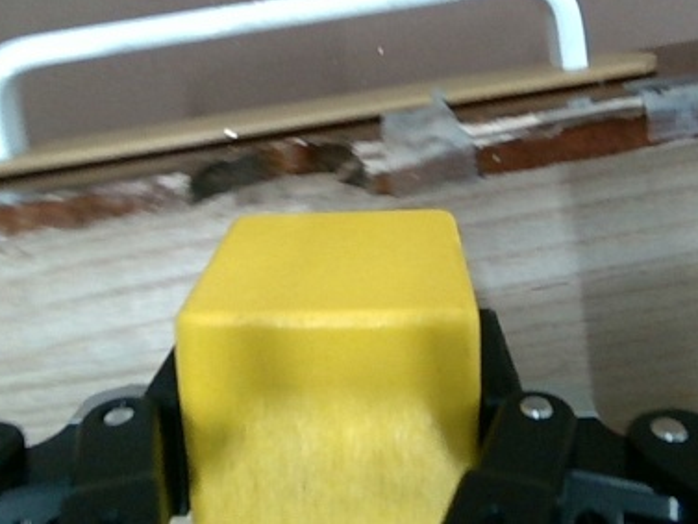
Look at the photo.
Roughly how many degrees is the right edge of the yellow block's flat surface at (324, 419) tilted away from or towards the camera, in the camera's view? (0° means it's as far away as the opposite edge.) 5 deg towards
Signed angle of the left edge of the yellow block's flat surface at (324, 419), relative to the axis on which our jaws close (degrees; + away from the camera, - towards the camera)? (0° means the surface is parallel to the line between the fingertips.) 0
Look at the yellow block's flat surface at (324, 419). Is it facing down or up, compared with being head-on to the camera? down
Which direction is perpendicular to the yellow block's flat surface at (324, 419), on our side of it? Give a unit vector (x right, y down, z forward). [-0.05, 0.35, -0.94]
